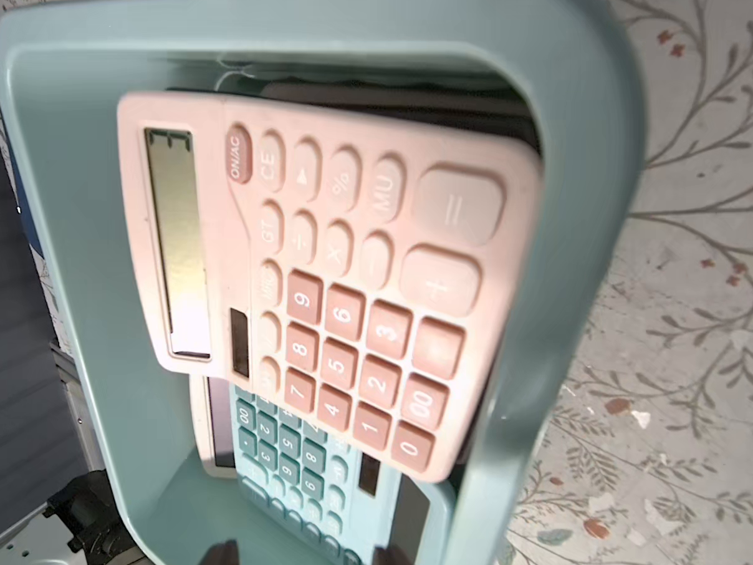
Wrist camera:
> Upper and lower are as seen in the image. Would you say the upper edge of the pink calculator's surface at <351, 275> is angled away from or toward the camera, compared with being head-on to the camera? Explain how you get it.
Normal (right, down, forward): x=-0.44, y=0.37, z=-0.82
Result: toward the camera
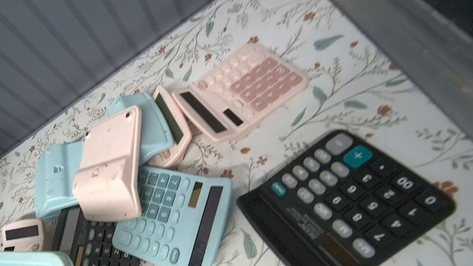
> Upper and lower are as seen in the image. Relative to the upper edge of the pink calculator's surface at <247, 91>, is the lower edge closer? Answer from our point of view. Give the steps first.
Normal (right, down, forward): x=-0.08, y=-0.62, z=-0.78
Result: yes
